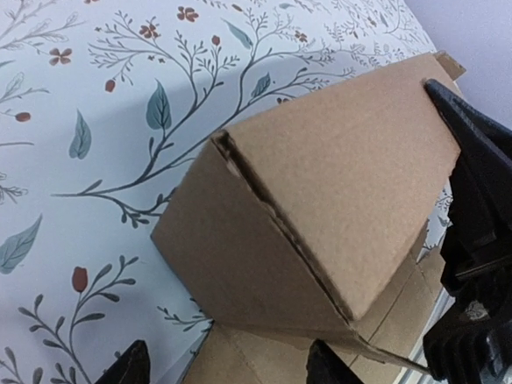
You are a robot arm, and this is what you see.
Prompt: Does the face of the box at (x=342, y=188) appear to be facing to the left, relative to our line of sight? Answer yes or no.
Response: No

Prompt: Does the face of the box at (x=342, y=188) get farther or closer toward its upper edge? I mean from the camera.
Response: Farther

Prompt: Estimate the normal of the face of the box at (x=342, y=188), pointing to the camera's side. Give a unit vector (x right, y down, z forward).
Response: x=0.39, y=-0.40, z=-0.83

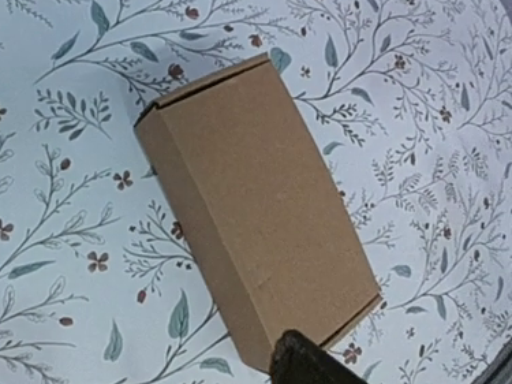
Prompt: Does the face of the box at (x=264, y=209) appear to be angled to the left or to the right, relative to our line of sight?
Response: To the right

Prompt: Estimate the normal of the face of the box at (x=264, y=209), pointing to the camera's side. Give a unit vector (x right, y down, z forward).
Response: x=0.49, y=-0.15, z=-0.86

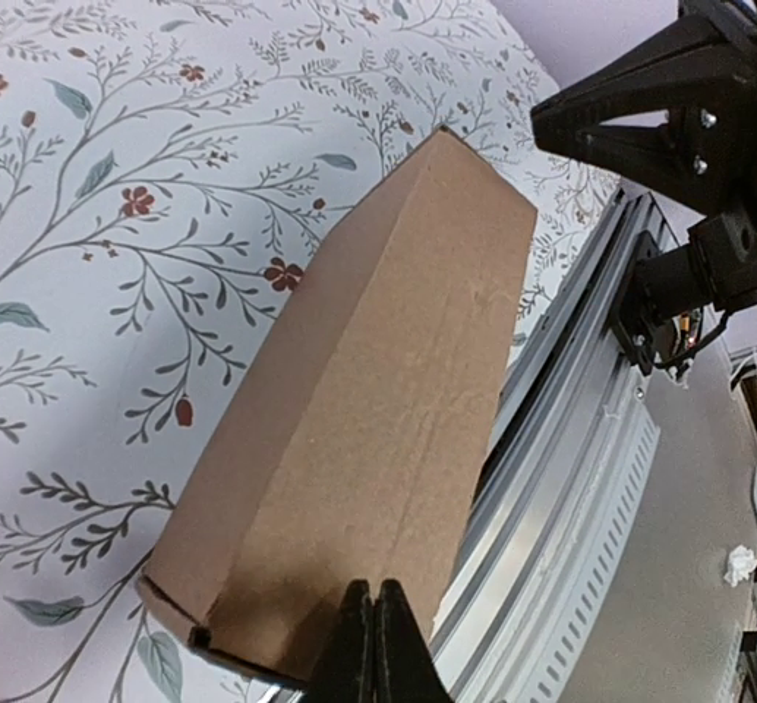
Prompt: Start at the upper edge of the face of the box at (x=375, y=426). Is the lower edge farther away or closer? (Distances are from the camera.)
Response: Closer

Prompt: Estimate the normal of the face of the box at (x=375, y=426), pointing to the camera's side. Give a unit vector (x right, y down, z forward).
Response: x=0.50, y=-0.32, z=-0.80

